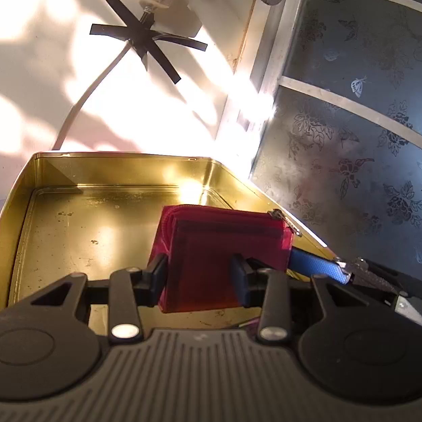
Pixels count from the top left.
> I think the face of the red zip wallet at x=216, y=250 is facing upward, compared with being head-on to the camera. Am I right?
no
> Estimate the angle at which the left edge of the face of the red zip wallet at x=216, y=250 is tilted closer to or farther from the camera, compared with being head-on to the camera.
closer by 28°
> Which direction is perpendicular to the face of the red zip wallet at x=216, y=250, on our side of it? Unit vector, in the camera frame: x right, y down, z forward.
(0.44, 0.09, -0.89)
